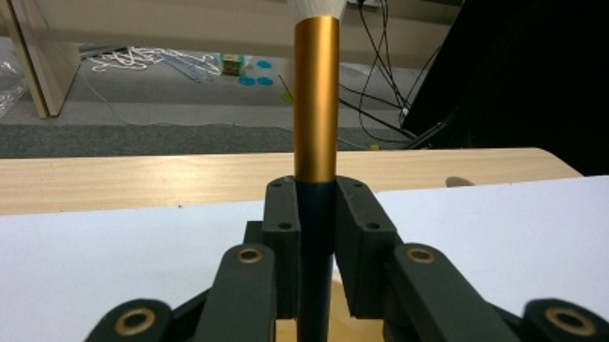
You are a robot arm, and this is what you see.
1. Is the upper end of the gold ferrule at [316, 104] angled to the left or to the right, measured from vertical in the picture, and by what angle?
right by 1 degree
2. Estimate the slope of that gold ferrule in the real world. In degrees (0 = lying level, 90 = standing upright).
57 degrees
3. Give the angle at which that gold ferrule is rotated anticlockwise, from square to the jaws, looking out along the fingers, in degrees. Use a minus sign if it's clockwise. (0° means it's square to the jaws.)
0
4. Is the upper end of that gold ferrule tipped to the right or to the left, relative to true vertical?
left
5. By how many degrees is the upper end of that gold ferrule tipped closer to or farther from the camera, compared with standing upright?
farther by 30 degrees
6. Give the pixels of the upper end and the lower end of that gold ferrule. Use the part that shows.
[318, 17] and [315, 182]
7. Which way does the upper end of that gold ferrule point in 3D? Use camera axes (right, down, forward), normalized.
x=0.01, y=-0.99, z=-0.14
